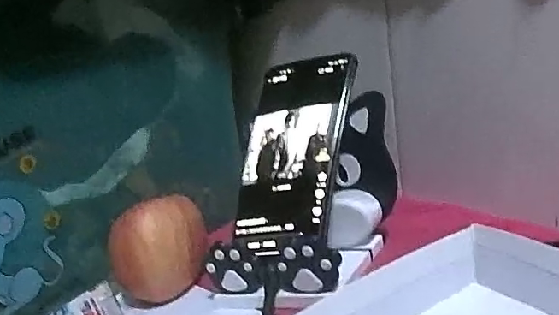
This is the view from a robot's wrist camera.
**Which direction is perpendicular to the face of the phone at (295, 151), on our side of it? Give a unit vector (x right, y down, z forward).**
[-0.51, -0.38, -0.77]

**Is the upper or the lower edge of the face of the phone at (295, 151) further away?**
the upper edge

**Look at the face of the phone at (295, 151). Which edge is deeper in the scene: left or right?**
the left edge

